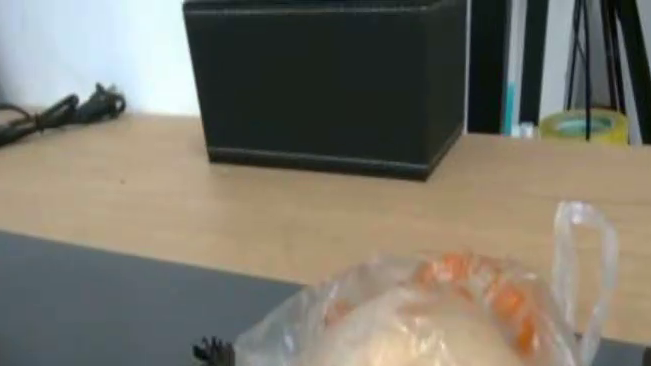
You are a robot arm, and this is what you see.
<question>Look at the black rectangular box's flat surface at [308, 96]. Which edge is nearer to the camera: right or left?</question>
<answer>the right edge</answer>
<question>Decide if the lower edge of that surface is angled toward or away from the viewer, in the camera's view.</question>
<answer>away from the viewer</answer>
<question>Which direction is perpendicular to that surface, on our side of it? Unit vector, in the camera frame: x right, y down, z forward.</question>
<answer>x=-0.44, y=0.35, z=-0.83</answer>
